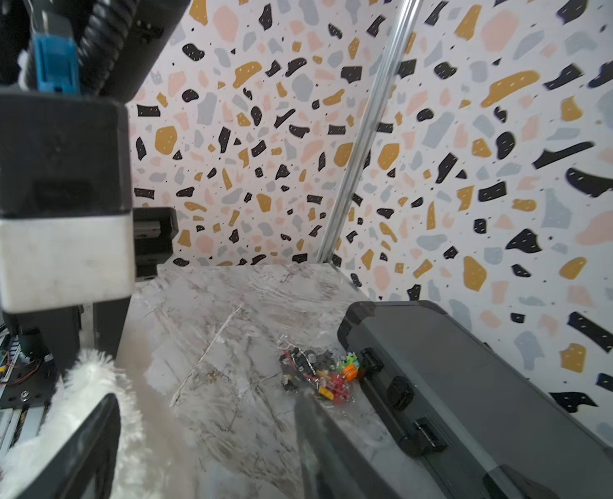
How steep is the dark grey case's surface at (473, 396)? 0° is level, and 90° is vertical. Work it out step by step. Normal (right, down, forward): [0.27, -0.86, -0.42]
Up: [0.27, -0.87, -0.41]
Result: 0°.
